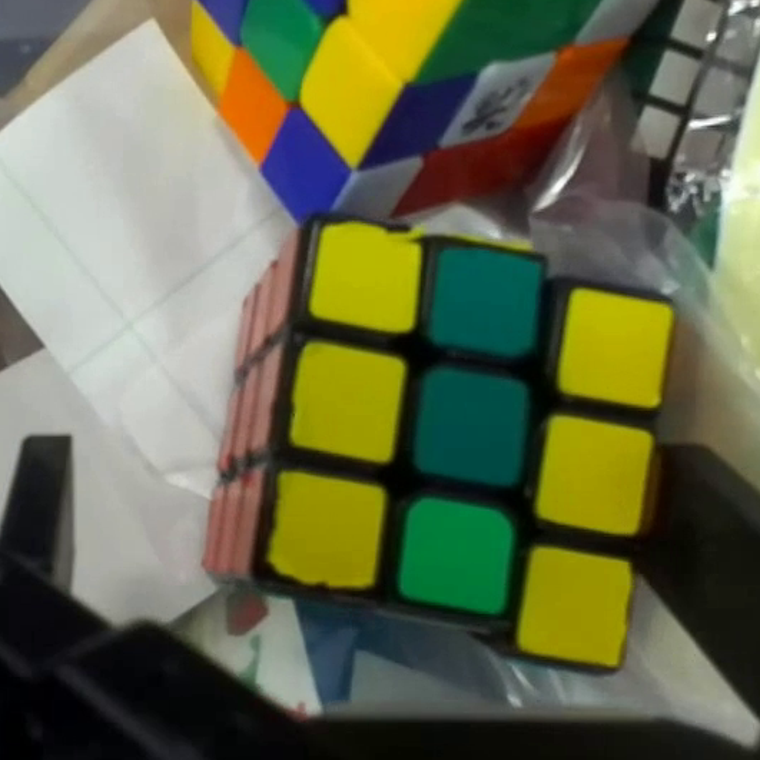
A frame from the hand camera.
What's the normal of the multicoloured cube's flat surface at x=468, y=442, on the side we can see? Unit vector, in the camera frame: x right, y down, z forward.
[0.18, -0.08, -0.98]
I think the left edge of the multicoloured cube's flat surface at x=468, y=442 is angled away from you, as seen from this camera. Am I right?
no
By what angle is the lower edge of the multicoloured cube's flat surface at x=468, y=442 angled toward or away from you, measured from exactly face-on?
toward me by 2°
